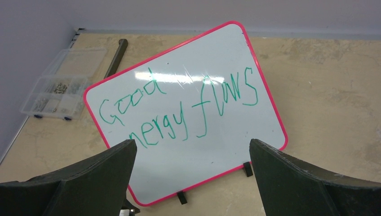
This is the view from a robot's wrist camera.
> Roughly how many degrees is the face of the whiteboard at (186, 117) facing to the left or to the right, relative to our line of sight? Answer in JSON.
{"direction": "left", "degrees": 3}
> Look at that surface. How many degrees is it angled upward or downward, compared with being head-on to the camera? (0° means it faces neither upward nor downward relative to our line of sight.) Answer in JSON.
{"direction": "down", "degrees": 9}
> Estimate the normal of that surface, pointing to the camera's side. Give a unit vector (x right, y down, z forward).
[-0.02, 0.10, -0.99]
